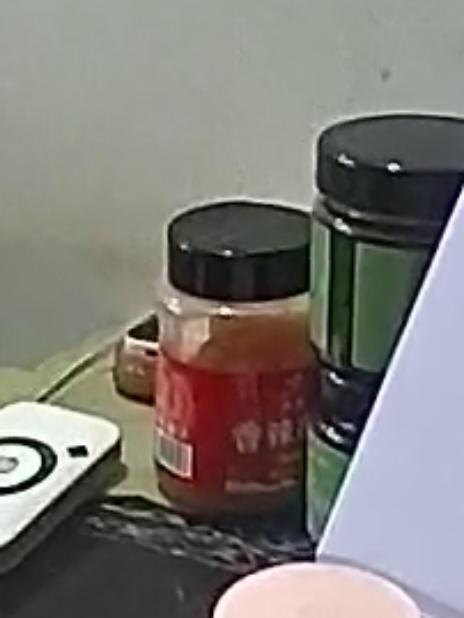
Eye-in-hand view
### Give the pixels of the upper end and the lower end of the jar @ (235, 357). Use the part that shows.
(246, 200) and (227, 515)

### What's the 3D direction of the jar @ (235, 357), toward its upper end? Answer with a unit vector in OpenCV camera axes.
(0.05, -0.96, -0.27)

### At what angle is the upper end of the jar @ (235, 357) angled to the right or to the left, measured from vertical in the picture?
Right by 4 degrees

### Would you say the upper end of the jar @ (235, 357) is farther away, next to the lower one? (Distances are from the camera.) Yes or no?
No

